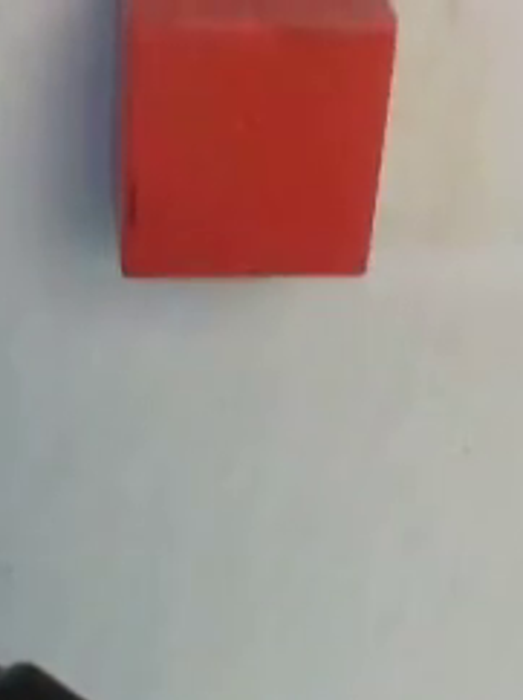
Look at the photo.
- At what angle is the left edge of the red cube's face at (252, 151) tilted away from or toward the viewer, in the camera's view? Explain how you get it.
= Normal (right, down, forward): [0.10, 0.44, -0.89]
Result: 6° toward
